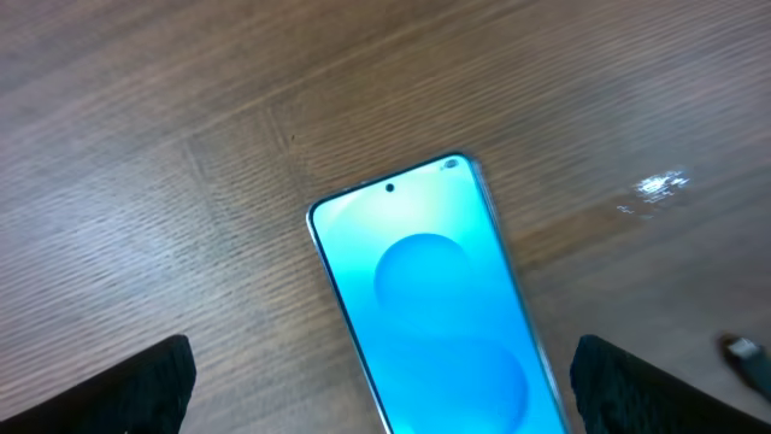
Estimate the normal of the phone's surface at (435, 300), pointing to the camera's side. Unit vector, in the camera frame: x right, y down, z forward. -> (0.05, 0.03, -1.00)
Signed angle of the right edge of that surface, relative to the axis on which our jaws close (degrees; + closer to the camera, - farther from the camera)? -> -3
